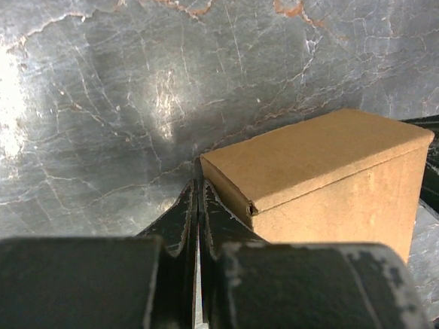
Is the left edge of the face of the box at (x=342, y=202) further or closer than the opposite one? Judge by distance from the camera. closer
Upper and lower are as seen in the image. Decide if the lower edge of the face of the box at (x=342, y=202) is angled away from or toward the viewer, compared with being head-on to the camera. away from the viewer
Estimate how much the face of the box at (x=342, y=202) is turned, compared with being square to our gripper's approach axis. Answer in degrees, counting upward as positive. 27
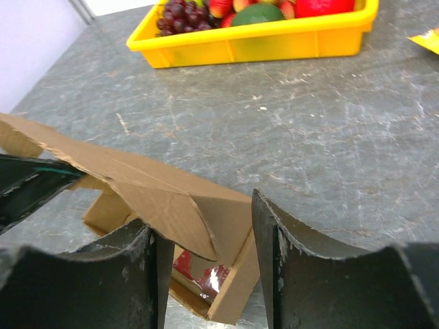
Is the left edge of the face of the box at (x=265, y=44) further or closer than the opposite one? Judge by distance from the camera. further
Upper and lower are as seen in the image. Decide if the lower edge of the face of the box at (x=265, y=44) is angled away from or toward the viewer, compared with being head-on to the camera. away from the viewer
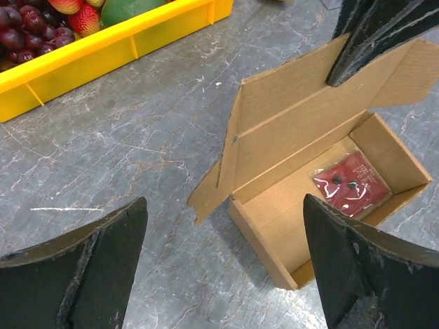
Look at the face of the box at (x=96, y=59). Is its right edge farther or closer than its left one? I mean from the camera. farther
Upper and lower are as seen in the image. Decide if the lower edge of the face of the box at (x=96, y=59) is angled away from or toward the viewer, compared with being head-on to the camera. away from the viewer
